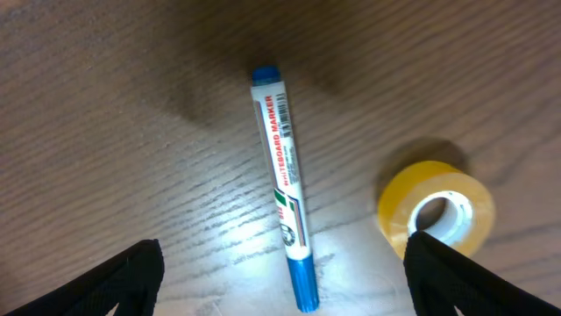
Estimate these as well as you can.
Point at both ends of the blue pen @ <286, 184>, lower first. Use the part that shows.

<309, 311> and <264, 66>

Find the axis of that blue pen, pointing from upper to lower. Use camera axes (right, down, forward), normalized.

(0.17, 0.93, 0.32)

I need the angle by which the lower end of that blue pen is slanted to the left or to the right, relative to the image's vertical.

11 deg to the right

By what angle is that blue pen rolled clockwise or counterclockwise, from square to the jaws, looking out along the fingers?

10 deg counterclockwise

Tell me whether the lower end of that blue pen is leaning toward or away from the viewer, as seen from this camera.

Away from the viewer

